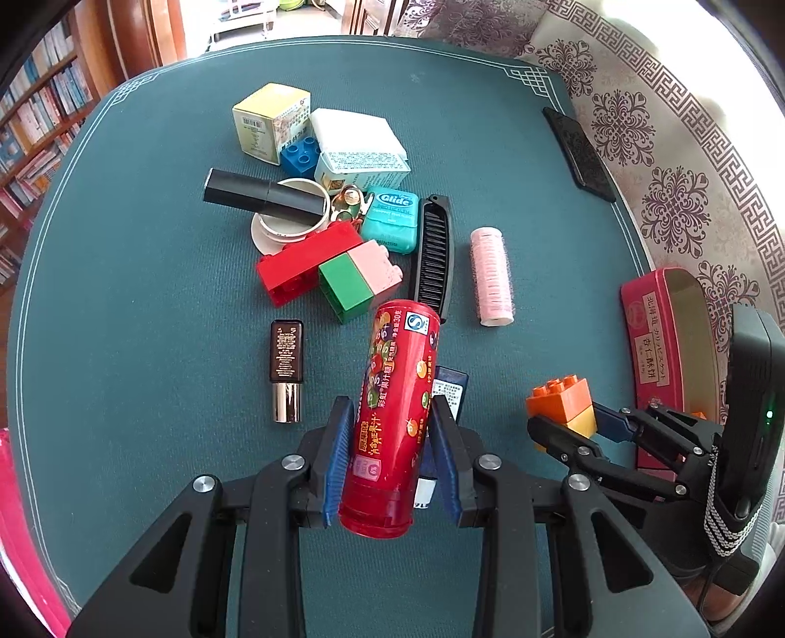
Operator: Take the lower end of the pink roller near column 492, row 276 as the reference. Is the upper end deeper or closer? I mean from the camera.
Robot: Deeper.
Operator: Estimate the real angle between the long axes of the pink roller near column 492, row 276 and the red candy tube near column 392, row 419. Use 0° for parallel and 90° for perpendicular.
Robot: 10°.
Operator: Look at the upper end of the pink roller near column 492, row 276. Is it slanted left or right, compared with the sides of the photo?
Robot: Left.
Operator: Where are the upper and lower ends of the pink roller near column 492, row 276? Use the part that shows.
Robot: column 482, row 227 and column 499, row 326
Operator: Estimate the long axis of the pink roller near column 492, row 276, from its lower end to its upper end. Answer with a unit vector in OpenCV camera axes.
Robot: [-0.04, -0.96, 0.28]
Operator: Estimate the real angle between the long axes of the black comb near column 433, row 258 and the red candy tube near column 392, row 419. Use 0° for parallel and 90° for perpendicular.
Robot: 2°.
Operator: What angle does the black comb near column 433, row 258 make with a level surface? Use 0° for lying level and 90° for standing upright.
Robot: 0°.
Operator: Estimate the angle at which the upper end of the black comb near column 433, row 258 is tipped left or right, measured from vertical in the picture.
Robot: 3° right.
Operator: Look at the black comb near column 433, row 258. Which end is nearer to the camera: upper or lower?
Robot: The lower end.
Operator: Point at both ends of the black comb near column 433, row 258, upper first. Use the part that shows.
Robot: column 435, row 194 and column 429, row 322
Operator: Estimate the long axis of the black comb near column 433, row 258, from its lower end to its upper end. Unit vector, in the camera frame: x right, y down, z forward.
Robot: [0.10, -0.95, 0.29]
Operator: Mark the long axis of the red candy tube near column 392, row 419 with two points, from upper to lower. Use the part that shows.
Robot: column 407, row 300 and column 374, row 538
